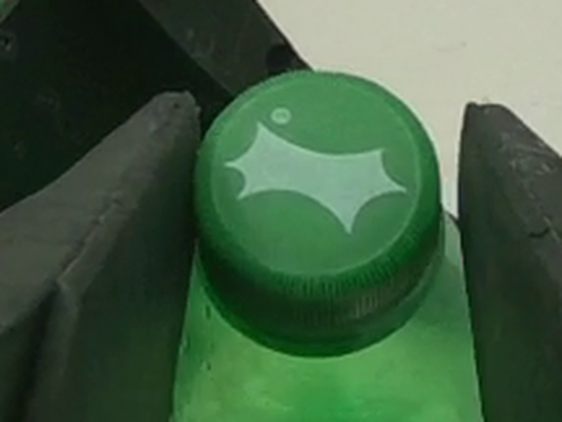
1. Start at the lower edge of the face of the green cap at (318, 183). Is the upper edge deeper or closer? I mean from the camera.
deeper
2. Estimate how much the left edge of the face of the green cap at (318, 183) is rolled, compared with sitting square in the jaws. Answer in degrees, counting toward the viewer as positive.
-1
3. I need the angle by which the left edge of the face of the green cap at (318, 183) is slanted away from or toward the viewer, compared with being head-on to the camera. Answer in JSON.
{"direction": "away", "degrees": 2}
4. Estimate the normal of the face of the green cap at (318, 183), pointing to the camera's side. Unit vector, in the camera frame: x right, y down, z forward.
x=-0.06, y=-0.39, z=-0.92
